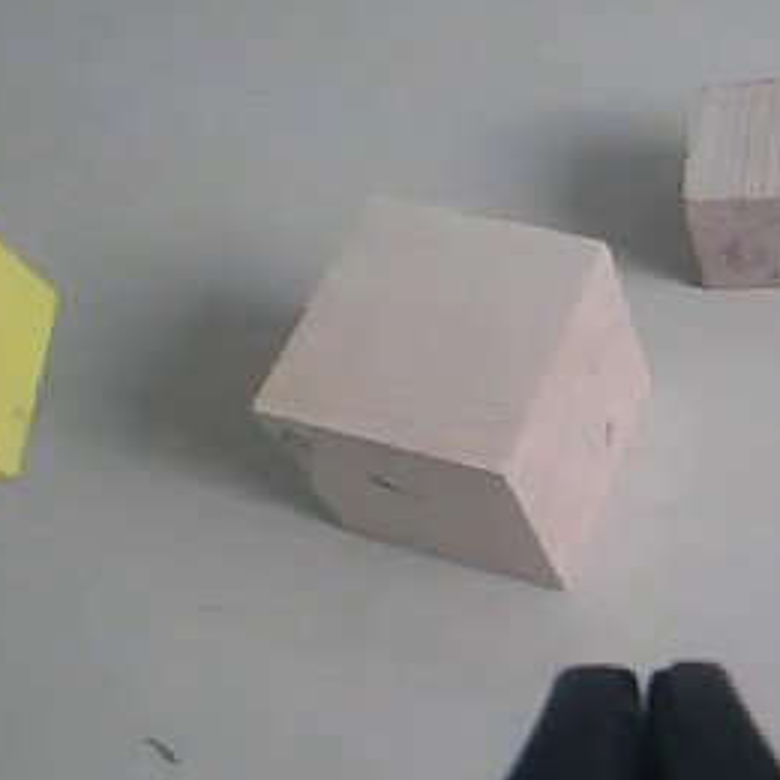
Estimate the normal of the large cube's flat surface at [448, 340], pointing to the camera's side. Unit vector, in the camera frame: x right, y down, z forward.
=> x=-0.32, y=-0.52, z=-0.80
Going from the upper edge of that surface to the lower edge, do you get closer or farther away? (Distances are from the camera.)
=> closer
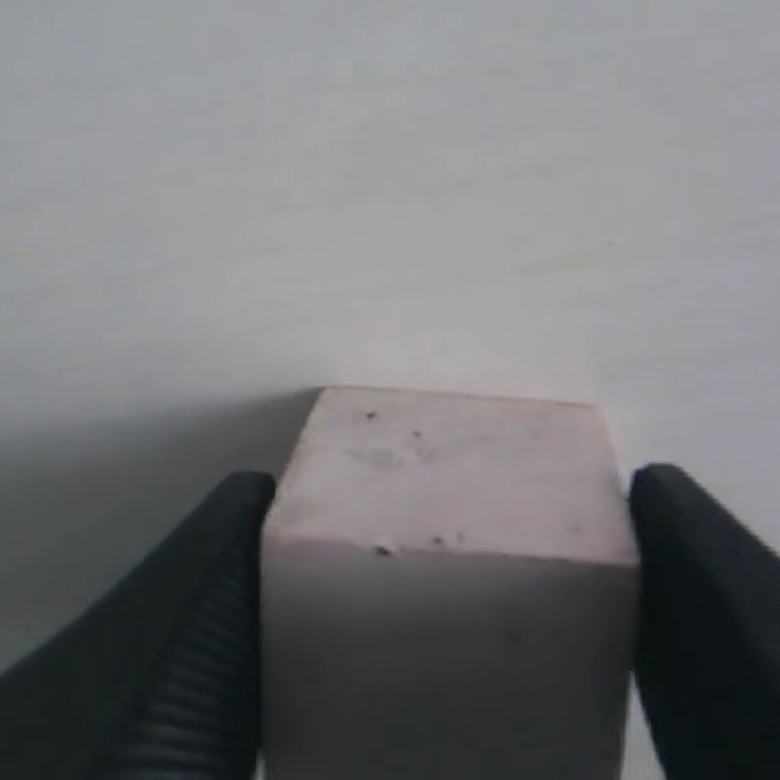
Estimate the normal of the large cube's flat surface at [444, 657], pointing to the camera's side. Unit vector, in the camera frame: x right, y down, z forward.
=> x=-0.08, y=0.35, z=-0.93
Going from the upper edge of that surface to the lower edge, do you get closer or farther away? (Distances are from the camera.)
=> farther away
